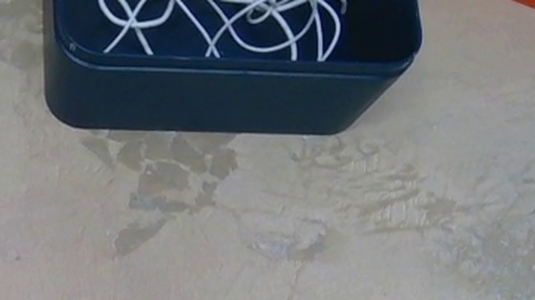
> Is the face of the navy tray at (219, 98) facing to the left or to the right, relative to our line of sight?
To the right.
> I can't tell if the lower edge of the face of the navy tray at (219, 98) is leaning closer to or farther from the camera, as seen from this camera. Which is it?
Farther from the camera.
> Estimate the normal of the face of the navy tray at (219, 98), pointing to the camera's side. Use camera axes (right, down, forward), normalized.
(0.13, 0.88, -0.46)
